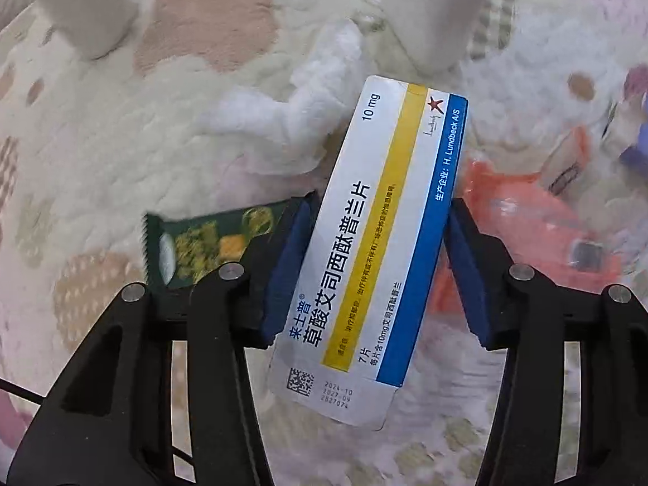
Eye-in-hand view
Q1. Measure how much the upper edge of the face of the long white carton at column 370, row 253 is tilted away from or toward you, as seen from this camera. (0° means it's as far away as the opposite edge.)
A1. away by 7 degrees

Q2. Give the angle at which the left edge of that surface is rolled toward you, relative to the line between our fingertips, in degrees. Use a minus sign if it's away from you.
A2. -2

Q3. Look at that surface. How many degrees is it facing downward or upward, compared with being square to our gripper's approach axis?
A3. up by 44 degrees

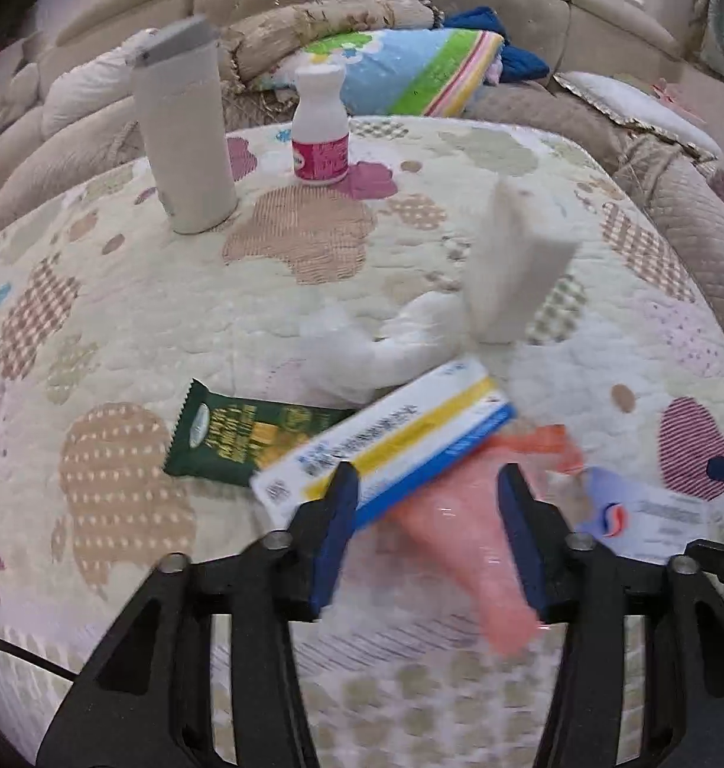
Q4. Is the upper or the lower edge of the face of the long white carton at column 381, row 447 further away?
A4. upper

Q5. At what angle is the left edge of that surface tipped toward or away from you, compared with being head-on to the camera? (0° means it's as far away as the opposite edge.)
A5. toward by 7 degrees

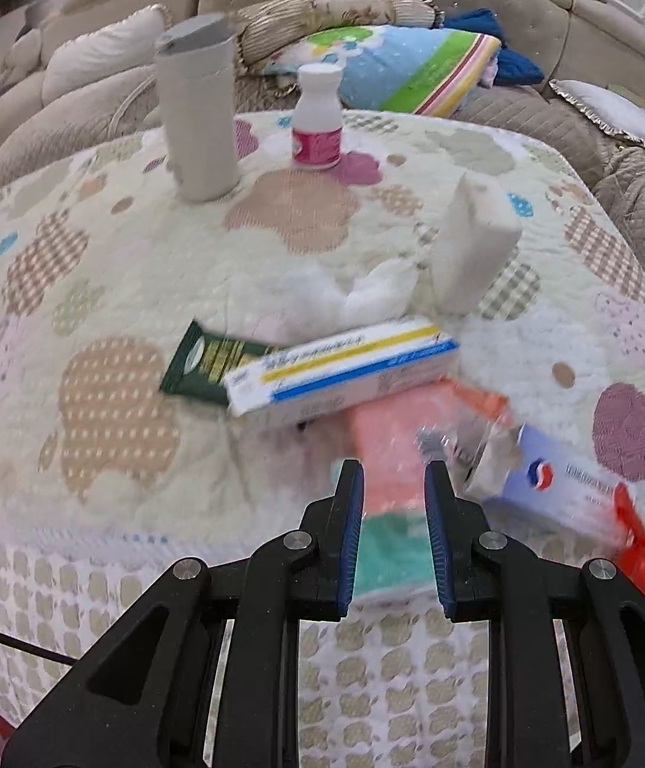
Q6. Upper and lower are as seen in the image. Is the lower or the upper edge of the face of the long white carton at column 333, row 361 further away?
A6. upper

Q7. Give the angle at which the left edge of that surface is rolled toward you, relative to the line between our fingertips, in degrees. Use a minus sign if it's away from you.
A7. 3

